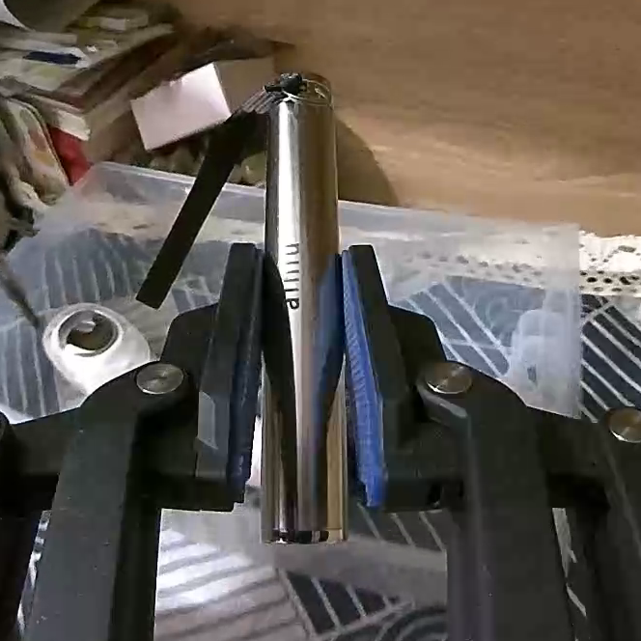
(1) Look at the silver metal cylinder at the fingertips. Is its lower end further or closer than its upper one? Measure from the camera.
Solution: Closer
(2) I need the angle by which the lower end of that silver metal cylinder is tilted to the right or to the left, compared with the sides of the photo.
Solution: 0 degrees
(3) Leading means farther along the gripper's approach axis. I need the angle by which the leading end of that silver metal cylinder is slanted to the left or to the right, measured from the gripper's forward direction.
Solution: 0 degrees
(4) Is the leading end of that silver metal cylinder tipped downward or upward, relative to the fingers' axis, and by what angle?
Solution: 35 degrees up
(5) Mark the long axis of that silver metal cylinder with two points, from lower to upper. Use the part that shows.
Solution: <303, 543> and <302, 75>
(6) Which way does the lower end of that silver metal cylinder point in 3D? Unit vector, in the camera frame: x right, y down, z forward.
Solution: [0.02, 0.93, -0.36]
